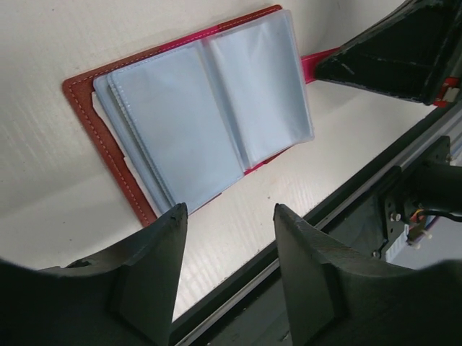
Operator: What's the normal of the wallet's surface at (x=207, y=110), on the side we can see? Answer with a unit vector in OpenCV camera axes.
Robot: x=0.57, y=0.15, z=-0.81
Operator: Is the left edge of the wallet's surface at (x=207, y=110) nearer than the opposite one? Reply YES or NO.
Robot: YES
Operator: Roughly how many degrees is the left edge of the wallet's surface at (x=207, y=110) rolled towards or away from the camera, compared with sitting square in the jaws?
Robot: towards the camera by 35°
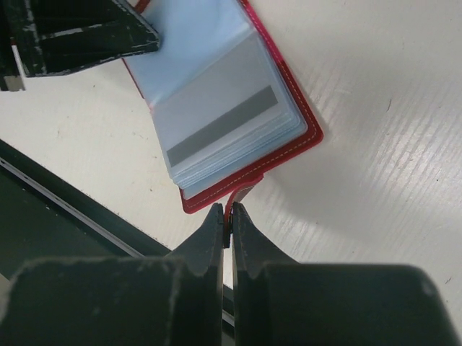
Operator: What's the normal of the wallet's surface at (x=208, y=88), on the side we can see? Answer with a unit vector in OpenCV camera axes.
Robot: x=-0.38, y=0.04, z=-0.92
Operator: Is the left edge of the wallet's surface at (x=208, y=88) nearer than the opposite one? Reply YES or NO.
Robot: NO
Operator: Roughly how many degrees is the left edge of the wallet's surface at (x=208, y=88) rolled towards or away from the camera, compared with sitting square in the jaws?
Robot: away from the camera by 22°
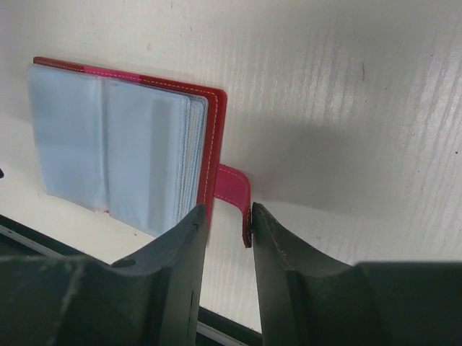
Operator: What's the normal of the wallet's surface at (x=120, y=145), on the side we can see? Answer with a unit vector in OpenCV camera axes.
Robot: x=-0.45, y=0.27, z=-0.85
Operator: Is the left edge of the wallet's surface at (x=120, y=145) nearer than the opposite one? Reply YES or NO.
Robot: NO
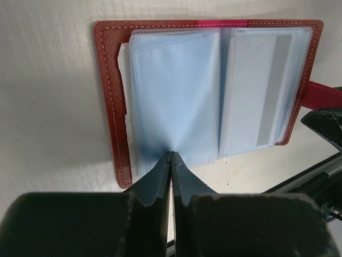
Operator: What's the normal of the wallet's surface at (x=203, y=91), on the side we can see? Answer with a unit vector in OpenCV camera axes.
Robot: x=0.37, y=0.38, z=-0.84
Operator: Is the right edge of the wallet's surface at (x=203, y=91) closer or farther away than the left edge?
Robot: farther away
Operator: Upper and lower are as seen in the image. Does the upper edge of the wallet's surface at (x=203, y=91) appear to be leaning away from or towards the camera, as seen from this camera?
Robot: towards the camera
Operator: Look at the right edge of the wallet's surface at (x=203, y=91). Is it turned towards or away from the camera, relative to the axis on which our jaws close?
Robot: away from the camera
